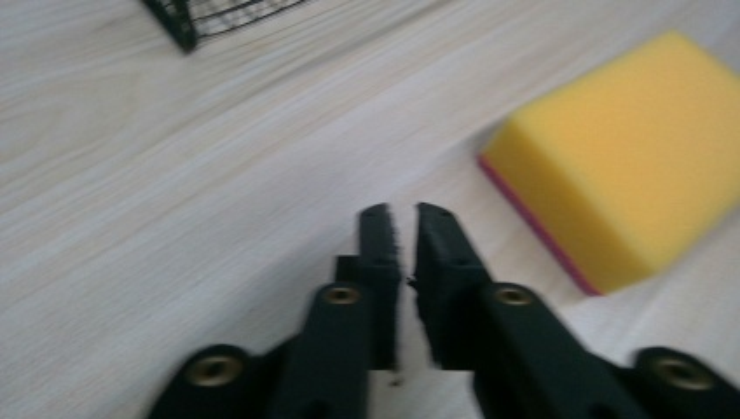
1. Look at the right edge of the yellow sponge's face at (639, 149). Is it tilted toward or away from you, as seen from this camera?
away
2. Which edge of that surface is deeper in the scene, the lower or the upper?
upper
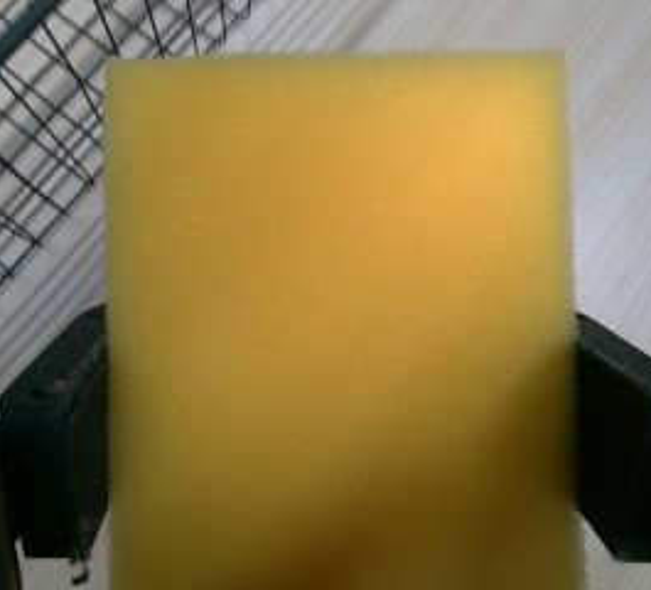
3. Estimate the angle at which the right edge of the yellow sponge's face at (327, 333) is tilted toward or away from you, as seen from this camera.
away by 5 degrees
